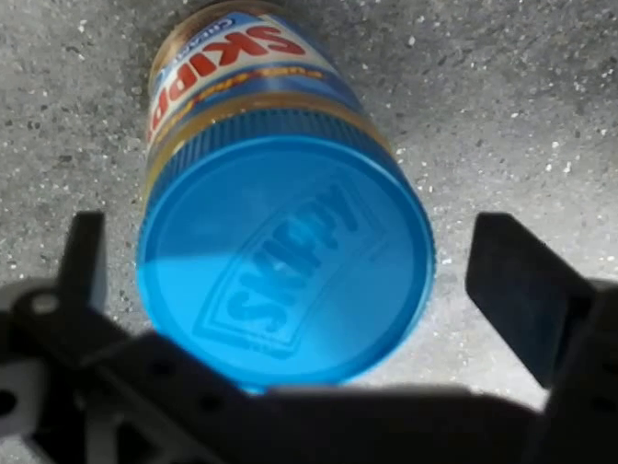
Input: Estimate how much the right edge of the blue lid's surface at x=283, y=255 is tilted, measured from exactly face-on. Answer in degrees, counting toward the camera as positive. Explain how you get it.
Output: Normal (right, down, forward): [0.11, 0.40, -0.91]
Result: -5
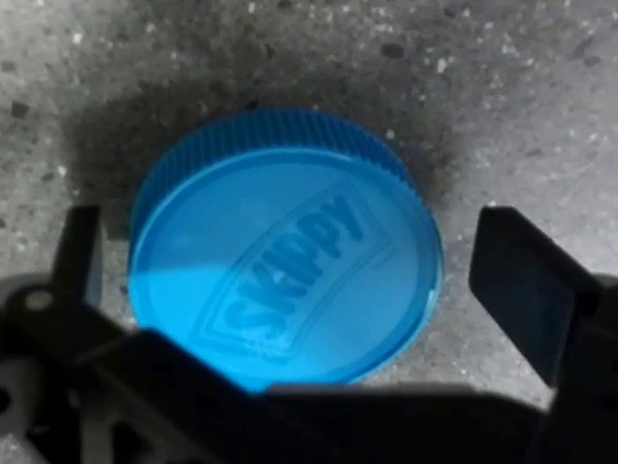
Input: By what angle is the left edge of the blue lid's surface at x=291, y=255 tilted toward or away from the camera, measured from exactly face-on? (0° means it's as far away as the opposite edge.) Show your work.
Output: Normal (right, down, forward): [0.17, 0.55, -0.82]
Result: Toward the camera by 11°
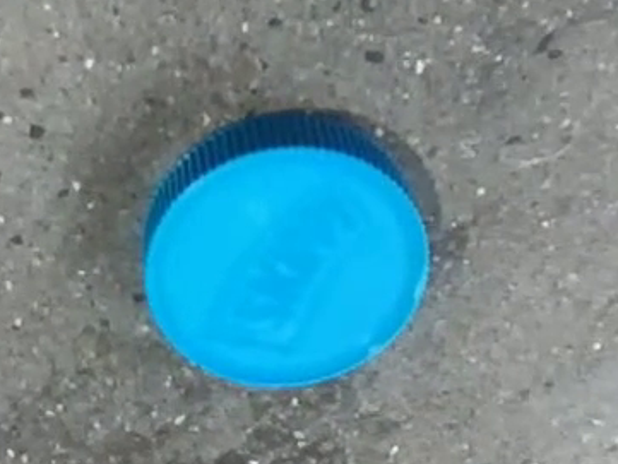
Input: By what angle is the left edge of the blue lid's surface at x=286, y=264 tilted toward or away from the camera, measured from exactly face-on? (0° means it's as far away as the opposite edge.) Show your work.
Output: Normal (right, down, forward): [0.18, 0.50, -0.85]
Result: Toward the camera by 11°
